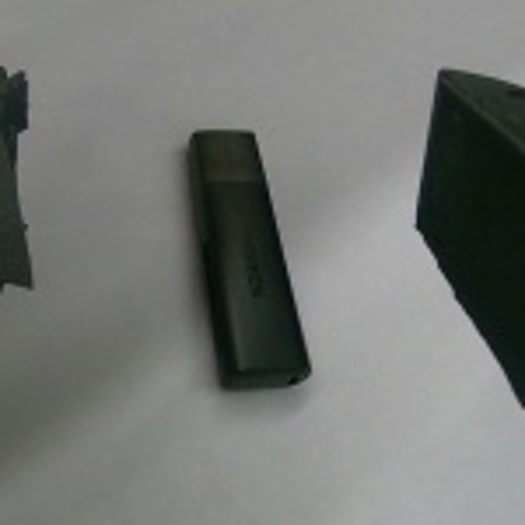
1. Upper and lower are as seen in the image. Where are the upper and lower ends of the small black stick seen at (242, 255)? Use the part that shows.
(221, 126) and (263, 389)
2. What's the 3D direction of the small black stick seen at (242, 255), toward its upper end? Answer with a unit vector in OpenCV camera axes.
(-0.15, -0.88, 0.45)
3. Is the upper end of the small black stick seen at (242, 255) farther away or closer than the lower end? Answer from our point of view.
Farther away.
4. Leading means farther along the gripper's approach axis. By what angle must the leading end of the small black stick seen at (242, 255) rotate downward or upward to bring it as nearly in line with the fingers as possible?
Turn it 38° downward.
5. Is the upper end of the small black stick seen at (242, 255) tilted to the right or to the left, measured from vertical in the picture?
To the left.
